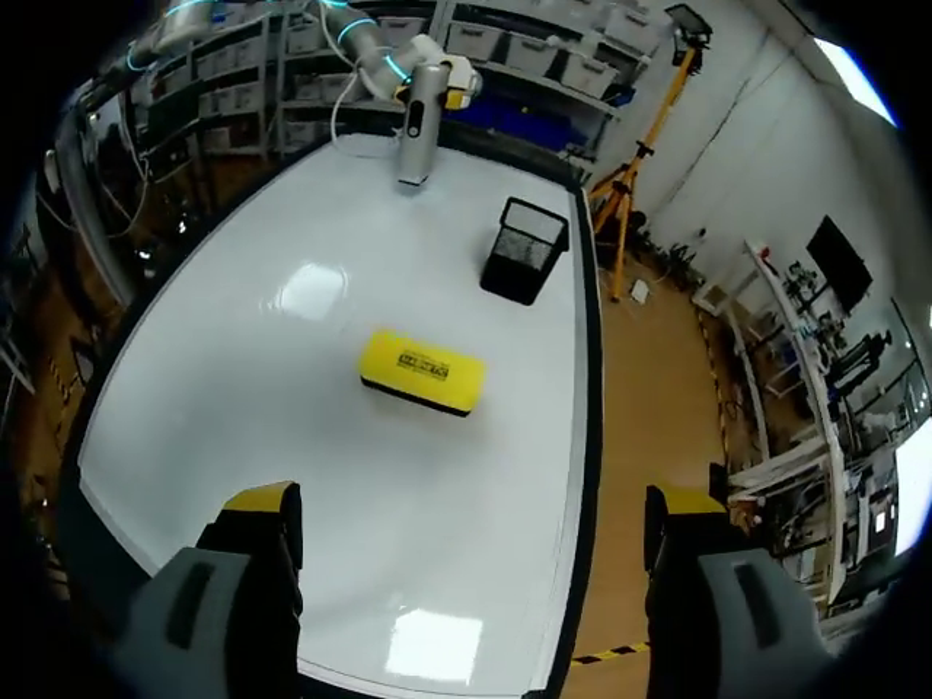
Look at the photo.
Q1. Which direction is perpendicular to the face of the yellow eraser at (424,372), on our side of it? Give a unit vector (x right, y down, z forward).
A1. [0.17, -0.47, -0.86]

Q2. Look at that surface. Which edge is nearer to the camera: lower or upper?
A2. Lower.

